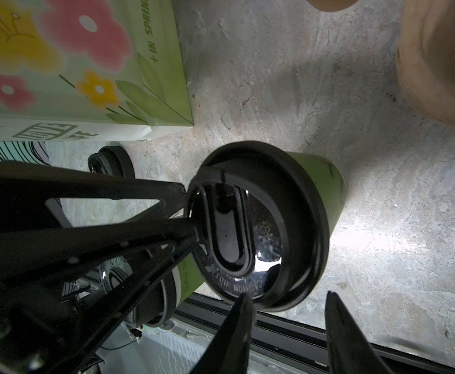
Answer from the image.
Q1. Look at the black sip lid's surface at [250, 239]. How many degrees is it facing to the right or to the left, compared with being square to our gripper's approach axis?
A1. 26° left

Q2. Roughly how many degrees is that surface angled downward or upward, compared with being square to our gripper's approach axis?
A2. 13° up

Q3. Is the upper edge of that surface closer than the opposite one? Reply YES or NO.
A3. YES

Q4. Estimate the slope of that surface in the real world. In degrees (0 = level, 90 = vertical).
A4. 3°

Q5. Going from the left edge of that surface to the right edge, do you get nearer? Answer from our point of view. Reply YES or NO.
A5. YES

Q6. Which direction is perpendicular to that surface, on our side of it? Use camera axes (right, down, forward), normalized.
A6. (-0.65, 0.22, -0.73)

